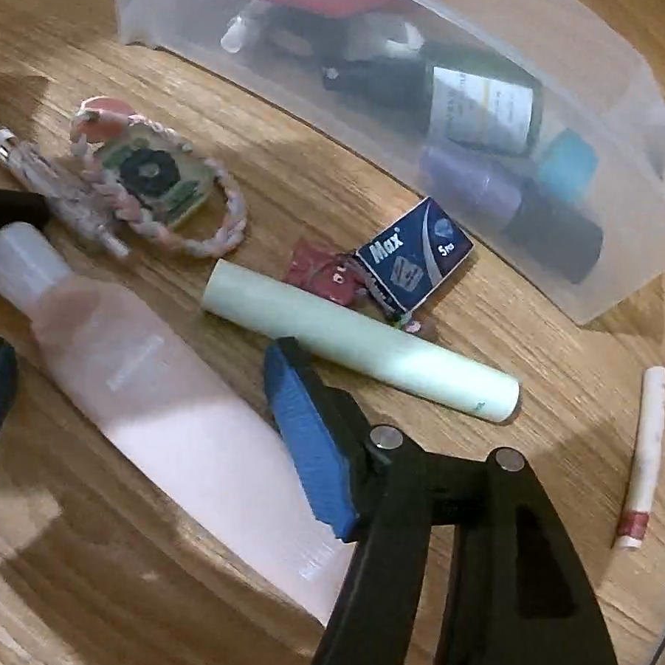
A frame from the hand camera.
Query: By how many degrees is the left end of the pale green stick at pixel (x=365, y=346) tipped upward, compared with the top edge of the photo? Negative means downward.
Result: 22
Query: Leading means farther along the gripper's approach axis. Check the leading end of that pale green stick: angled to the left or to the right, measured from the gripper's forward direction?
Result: left
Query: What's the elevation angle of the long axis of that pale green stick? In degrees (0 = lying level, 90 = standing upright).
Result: 1 degree
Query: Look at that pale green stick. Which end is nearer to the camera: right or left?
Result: left
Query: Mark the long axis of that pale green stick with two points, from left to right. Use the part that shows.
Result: (x=207, y=281) and (x=519, y=408)
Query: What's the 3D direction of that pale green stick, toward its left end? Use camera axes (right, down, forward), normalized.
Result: x=-0.90, y=-0.37, z=-0.23
